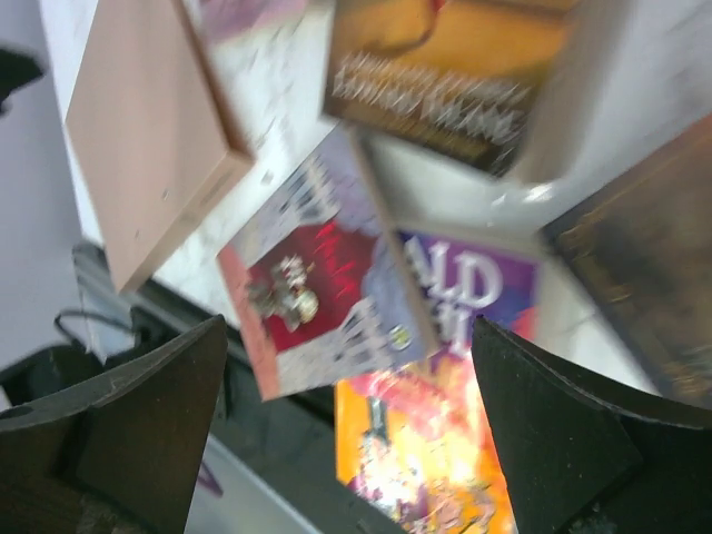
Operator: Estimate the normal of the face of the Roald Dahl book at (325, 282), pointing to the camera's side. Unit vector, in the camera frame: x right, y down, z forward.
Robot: [-0.74, 0.17, -0.65]
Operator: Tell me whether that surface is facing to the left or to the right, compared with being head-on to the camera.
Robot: Left.
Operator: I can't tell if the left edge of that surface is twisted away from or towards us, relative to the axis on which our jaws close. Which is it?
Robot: Away.
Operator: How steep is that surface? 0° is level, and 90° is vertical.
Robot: 6°.
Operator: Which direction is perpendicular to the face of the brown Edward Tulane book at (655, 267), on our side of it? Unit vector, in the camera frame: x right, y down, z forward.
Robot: [-0.67, 0.21, -0.71]
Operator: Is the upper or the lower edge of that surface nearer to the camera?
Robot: Upper.
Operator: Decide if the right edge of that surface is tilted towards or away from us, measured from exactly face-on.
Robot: Towards.
